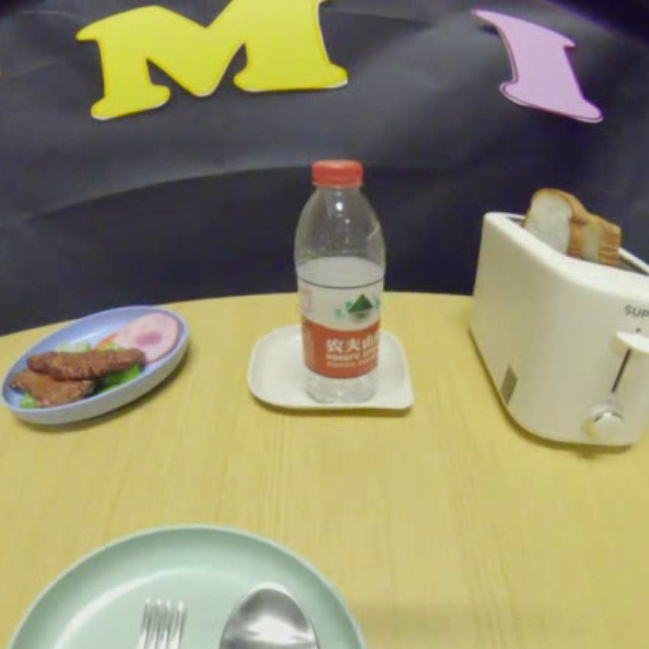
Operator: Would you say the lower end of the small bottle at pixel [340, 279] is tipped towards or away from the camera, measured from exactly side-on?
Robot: Away.
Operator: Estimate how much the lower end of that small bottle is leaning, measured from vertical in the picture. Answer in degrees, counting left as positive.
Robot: 1
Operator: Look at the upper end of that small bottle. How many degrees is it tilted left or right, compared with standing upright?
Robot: 1° right.
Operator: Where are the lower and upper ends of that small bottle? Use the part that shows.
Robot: [337, 403] and [340, 160]
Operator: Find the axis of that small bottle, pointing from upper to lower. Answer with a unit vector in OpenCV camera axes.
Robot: [-0.01, 0.91, 0.41]
